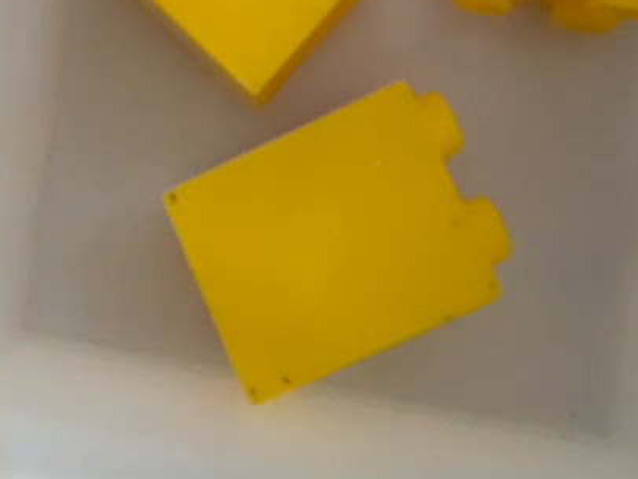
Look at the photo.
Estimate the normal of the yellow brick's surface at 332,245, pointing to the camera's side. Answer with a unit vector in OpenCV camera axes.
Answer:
x=0.10, y=0.07, z=-0.99
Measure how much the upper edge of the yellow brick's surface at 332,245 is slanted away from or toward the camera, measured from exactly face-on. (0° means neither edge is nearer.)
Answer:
4 degrees toward.
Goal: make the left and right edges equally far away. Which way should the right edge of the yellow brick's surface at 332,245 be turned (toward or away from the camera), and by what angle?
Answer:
Turn it 7 degrees toward the camera.
